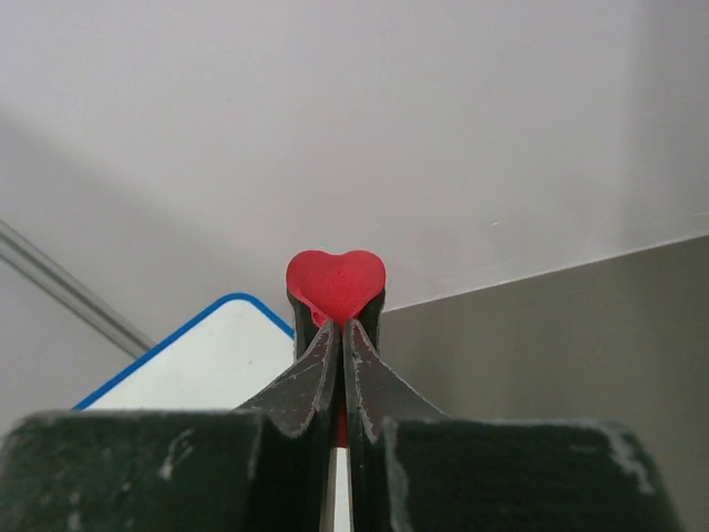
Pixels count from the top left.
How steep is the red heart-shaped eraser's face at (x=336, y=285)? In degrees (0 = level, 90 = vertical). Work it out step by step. Normal (right, down, forward): [0.03, -0.44, -0.90]
Up: [-0.55, -0.70, -0.46]
Result: 45 degrees
